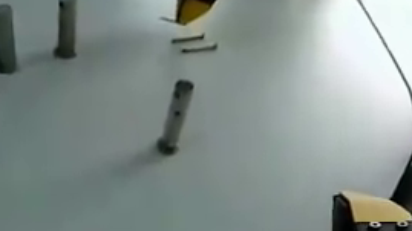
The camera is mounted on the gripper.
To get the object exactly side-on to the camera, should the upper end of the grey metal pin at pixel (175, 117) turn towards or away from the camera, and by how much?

Turn it away from the camera by 42°

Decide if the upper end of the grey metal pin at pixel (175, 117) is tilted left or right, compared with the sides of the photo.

Right

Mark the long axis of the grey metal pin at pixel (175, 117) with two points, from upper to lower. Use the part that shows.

(186, 80) and (165, 153)

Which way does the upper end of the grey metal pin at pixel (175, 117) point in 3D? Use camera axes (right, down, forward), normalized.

x=0.26, y=-0.72, z=-0.64

